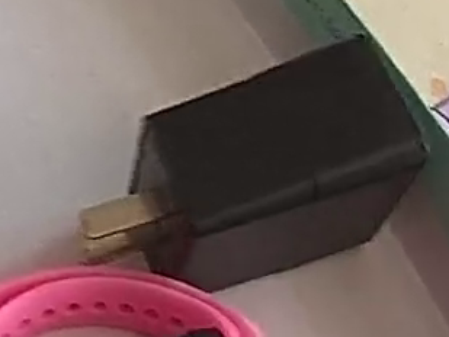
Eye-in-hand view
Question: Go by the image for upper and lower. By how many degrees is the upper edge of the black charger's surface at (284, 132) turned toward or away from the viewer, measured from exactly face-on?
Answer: 32 degrees away

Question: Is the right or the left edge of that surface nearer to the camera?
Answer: Left

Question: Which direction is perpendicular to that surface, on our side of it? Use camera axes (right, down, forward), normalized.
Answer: (0.17, -0.49, -0.86)

